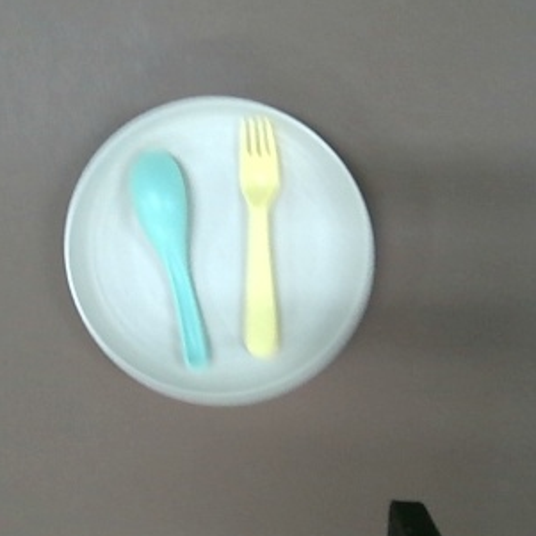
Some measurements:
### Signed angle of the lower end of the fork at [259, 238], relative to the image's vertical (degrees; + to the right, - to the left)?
1

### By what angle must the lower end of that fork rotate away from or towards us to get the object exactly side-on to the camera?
Turn it towards us by 8°.

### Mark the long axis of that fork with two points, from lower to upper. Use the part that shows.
[261, 357] and [257, 118]

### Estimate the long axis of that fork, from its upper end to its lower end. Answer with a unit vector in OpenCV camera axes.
(0.01, 0.98, 0.17)

